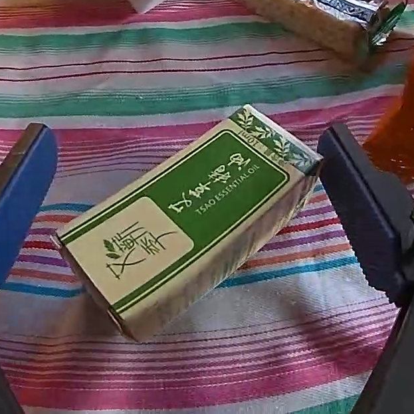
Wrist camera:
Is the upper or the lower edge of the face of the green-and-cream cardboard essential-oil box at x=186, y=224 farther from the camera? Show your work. Normal (right, down, forward): x=0.03, y=-0.44, z=-0.90
Result: Upper.
